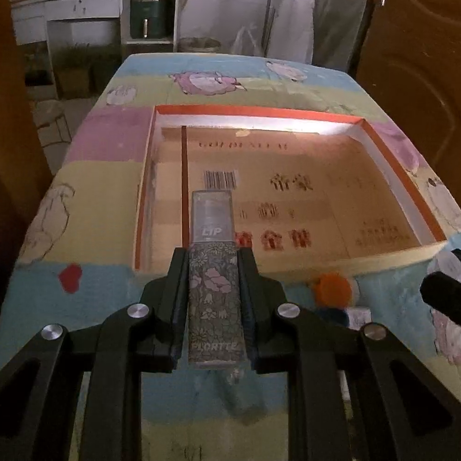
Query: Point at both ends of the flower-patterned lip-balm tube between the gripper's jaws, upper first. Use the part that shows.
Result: (210, 190) and (217, 368)
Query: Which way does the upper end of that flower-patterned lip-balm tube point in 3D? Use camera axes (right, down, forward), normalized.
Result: [-0.07, -0.89, 0.46]
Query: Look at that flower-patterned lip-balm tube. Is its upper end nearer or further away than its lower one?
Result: Further away.
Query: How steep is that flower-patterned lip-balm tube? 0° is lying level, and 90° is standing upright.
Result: 8 deg.
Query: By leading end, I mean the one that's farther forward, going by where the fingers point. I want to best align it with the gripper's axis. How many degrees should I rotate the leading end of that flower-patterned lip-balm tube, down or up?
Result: Turn it down by 37 deg.
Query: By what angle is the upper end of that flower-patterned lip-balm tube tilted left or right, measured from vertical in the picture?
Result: Left by 2 deg.
